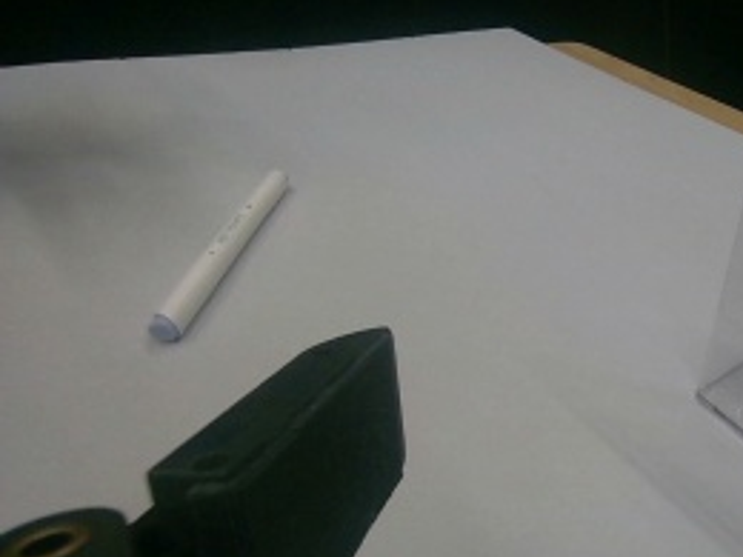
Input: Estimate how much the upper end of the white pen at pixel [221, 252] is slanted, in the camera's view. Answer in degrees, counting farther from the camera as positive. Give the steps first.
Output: Ends: upper [282, 173]; lower [157, 337]
Axis, lower to upper (right, down, forward): x=0.21, y=-0.57, z=0.80
Result: 51
